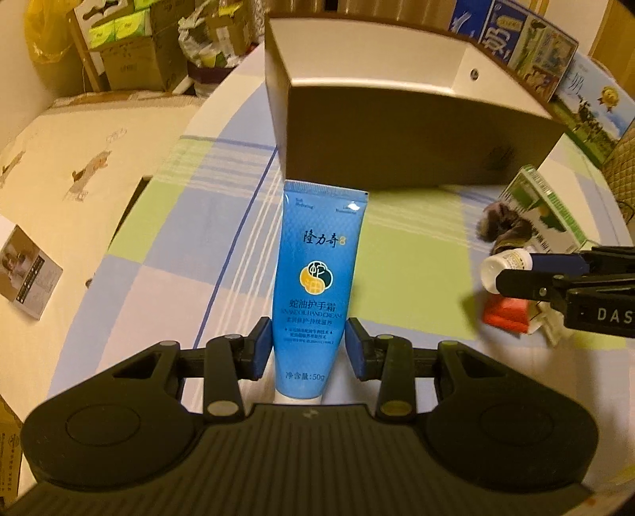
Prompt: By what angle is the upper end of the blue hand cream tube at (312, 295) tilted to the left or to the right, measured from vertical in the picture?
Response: Right by 8°.

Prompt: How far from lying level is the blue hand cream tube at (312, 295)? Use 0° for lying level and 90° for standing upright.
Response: 31°.

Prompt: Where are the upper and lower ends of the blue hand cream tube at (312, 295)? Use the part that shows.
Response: (326, 184) and (297, 405)

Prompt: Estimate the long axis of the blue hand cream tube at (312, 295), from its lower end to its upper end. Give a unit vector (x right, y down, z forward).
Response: (0.13, -0.99, 0.00)

